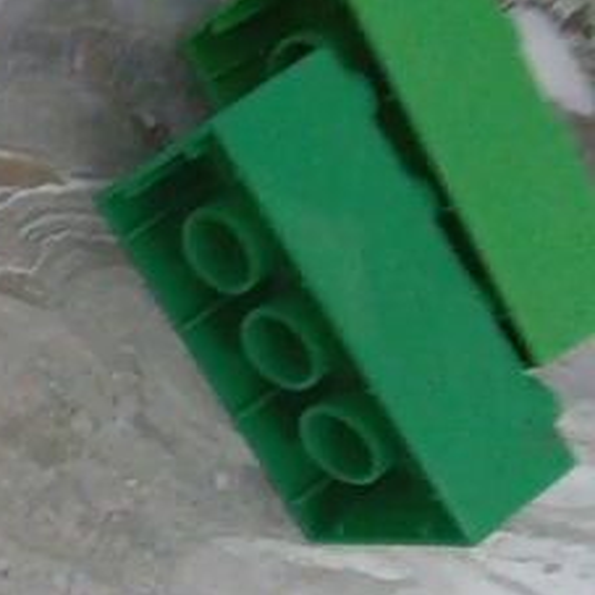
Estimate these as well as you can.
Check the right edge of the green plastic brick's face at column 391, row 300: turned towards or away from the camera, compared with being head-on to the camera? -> Away.
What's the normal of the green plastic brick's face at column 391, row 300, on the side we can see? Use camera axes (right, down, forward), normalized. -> x=0.54, y=-0.16, z=-0.83
